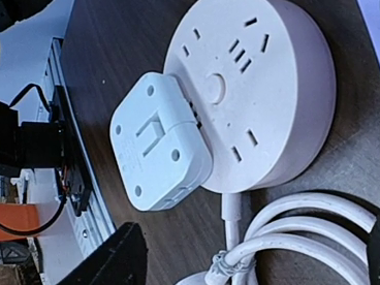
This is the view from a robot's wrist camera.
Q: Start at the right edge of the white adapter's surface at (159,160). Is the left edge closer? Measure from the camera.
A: no
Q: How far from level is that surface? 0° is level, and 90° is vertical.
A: 12°
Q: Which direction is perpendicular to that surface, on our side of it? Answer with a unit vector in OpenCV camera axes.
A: (-0.72, -0.07, -0.69)
